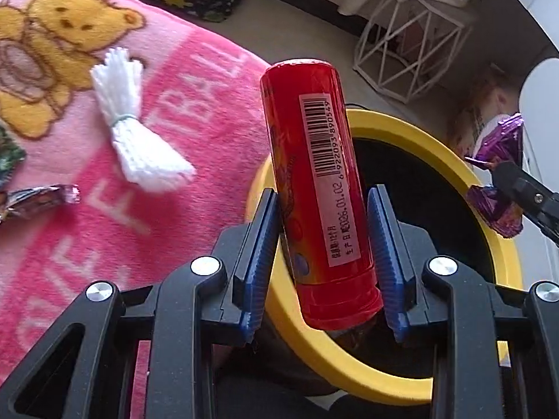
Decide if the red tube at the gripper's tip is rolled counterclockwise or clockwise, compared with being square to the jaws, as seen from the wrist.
CCW

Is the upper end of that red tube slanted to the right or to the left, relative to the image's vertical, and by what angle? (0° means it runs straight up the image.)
left by 11°

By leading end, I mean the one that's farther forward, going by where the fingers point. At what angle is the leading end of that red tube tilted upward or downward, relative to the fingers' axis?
up by 67°

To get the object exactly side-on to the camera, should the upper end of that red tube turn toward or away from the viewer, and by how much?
turn it away from the viewer by 6°

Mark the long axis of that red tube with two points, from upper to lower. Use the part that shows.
[292, 59] and [347, 330]

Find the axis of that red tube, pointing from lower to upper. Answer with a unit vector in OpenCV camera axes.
(-0.19, -0.98, -0.11)

